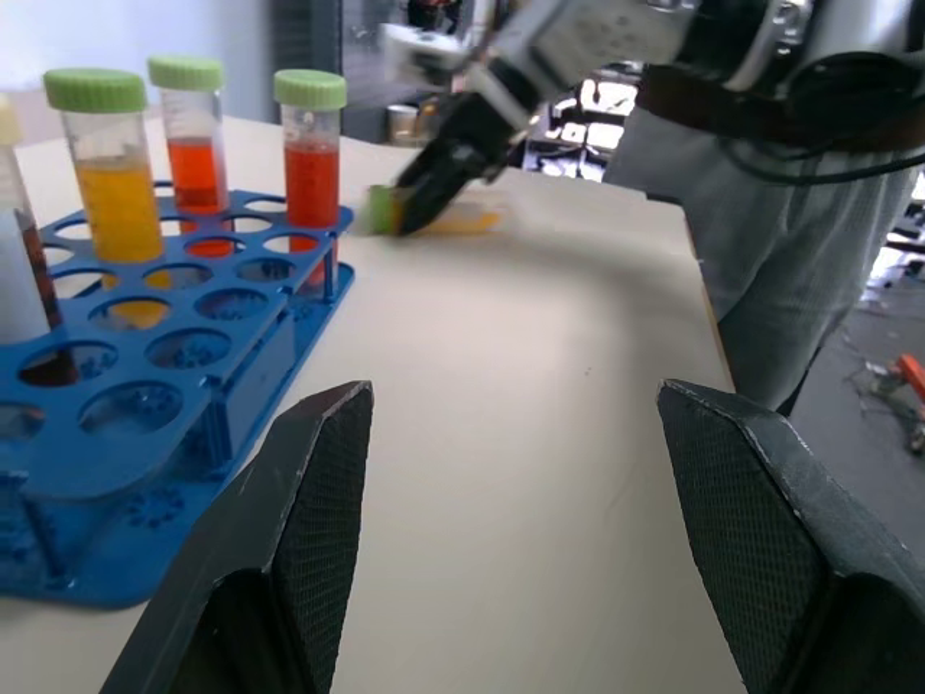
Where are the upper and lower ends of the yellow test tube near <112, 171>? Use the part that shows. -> <90, 68> and <131, 264>
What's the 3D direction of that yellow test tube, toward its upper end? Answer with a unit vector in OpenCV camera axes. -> (0.11, -0.84, -0.53)
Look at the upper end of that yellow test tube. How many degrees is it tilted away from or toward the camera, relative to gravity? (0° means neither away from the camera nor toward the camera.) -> 0°
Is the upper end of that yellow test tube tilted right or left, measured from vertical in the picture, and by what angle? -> left by 12°
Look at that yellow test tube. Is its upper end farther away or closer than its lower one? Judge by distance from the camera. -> closer
